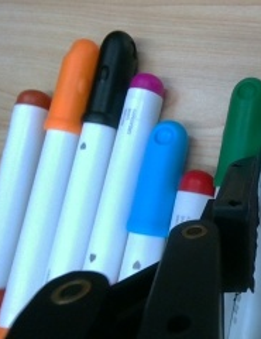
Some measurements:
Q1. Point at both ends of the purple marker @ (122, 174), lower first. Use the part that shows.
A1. (94, 282) and (149, 74)

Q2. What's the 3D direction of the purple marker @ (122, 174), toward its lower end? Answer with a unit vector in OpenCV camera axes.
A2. x=-0.23, y=0.96, z=-0.12

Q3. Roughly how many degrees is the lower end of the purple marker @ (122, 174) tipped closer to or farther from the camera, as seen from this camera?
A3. closer to the camera by 7°

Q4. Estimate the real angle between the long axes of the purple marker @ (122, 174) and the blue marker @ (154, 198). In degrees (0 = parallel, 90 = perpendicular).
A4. 1°

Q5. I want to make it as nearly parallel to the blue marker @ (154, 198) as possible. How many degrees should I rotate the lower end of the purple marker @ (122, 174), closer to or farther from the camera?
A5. 0°

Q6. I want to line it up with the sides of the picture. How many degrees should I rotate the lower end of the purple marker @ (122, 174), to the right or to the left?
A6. turn it to the right by 15°

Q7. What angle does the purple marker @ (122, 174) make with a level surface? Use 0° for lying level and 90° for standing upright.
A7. 1°

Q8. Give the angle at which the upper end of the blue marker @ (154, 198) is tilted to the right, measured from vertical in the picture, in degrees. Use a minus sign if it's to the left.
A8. 12

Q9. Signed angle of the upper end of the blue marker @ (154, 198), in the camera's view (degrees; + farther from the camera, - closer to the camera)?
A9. 3

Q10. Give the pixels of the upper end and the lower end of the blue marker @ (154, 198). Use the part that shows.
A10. (171, 121) and (136, 280)

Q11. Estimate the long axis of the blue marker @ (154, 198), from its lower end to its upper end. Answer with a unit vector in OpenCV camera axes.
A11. x=0.21, y=-0.97, z=0.12

